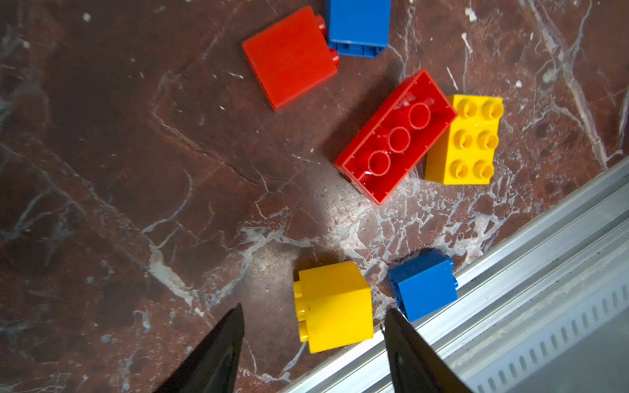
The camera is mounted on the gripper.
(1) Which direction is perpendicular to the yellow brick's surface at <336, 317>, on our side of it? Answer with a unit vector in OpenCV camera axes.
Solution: [0.14, 0.18, -0.97]
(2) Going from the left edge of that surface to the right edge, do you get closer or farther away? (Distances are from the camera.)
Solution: farther away
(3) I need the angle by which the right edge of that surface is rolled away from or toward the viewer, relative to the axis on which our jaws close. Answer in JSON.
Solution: {"direction": "away", "degrees": 7}
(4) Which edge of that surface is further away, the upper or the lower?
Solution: the lower edge
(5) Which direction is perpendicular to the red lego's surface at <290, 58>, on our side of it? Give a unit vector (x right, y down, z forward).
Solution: [0.14, 0.20, -0.97]
